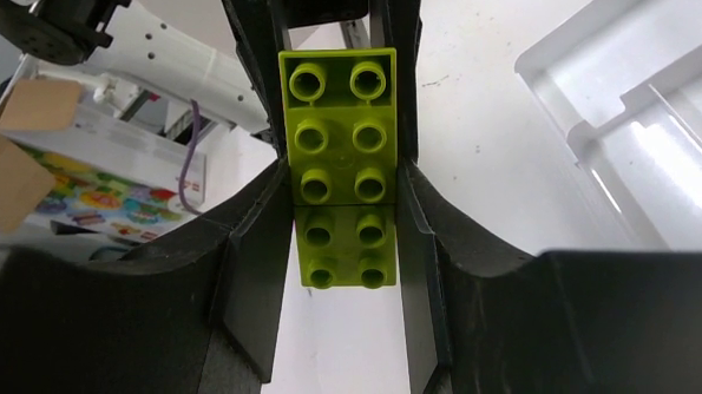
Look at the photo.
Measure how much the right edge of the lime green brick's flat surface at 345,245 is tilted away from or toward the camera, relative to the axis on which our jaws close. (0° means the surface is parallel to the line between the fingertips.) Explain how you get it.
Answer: Normal (right, down, forward): x=-0.04, y=0.53, z=-0.85
Line between the fingertips: x=1.00, y=0.01, z=-0.03
Result: 0°.
